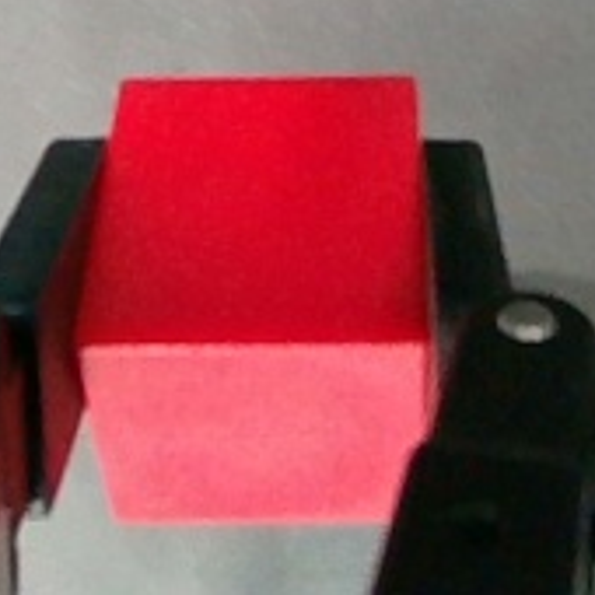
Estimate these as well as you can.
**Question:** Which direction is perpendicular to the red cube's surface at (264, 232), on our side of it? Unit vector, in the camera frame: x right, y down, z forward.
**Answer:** x=-0.04, y=-0.54, z=-0.84

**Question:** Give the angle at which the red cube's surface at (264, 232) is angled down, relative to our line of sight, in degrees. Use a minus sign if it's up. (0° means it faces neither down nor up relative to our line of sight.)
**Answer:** -35

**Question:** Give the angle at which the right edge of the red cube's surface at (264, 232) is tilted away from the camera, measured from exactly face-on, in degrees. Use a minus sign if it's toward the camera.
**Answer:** -4

